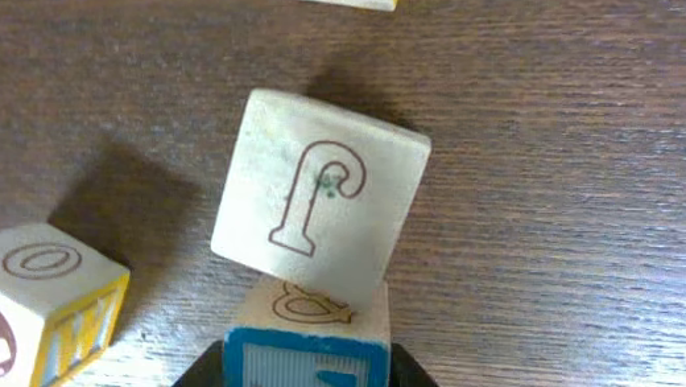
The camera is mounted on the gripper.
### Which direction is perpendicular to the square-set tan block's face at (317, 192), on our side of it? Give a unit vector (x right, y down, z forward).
(-0.16, 0.19, -0.97)

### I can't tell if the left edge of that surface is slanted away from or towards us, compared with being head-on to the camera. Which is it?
away

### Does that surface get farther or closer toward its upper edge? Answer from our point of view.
closer

